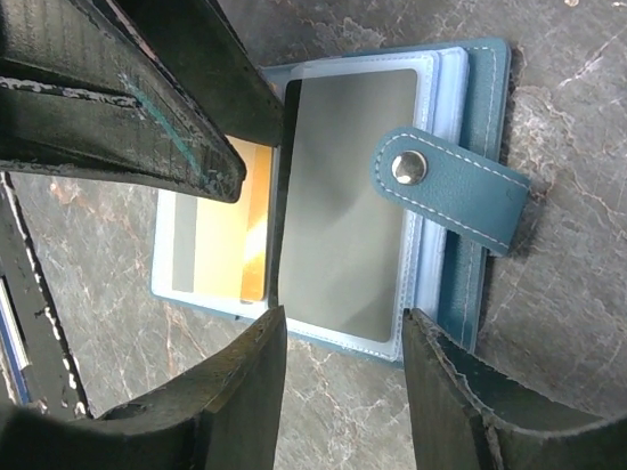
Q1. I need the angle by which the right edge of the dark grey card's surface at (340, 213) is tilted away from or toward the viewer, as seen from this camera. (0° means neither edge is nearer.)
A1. toward by 37°

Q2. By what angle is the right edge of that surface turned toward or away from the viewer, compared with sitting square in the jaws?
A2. toward by 36°

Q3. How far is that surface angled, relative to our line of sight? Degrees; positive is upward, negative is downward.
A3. 7

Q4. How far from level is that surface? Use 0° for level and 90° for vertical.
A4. 3°

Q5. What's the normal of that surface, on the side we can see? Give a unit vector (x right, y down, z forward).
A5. (-0.65, -0.06, -0.76)

